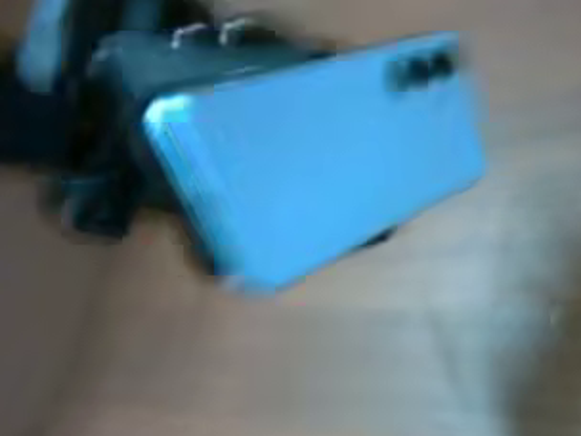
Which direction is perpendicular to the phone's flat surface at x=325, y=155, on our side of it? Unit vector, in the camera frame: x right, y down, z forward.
x=0.50, y=0.01, z=-0.86
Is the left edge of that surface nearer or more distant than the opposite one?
Nearer
